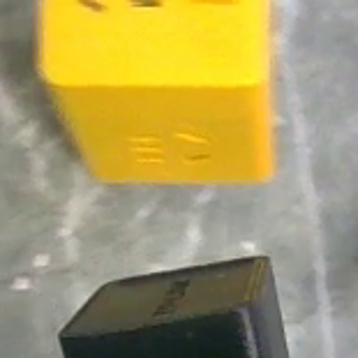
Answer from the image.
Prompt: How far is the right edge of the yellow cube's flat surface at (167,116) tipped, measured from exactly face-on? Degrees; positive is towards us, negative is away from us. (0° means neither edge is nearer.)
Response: 6

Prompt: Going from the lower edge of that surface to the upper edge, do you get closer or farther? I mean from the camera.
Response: closer

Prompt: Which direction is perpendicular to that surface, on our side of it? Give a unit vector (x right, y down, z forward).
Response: x=-0.04, y=0.90, z=-0.43

